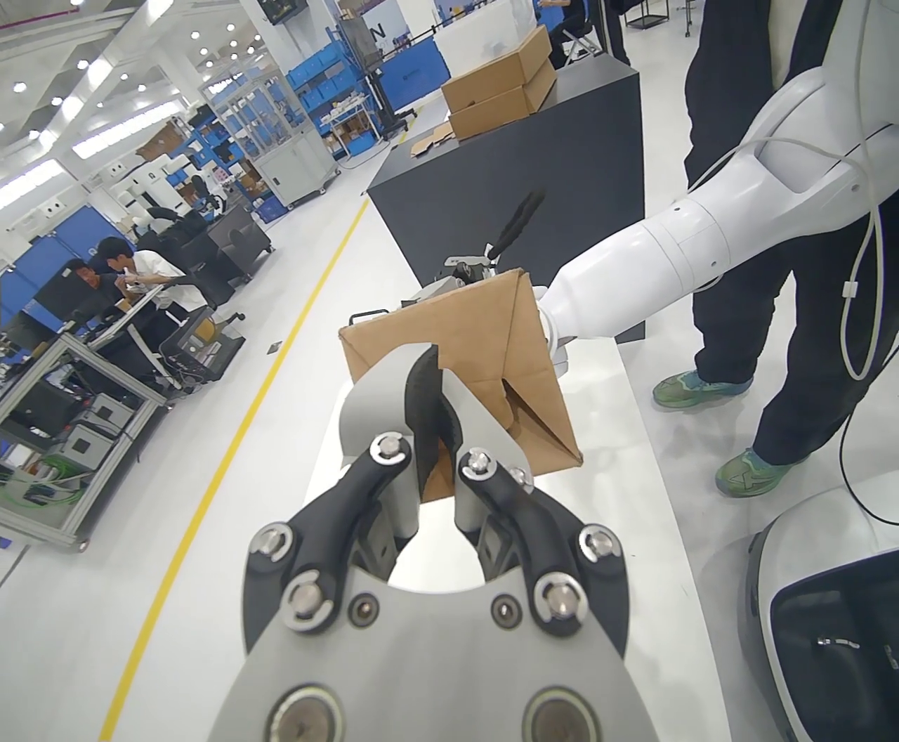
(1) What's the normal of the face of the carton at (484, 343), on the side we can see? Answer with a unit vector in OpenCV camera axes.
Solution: [-0.13, 0.13, -0.98]
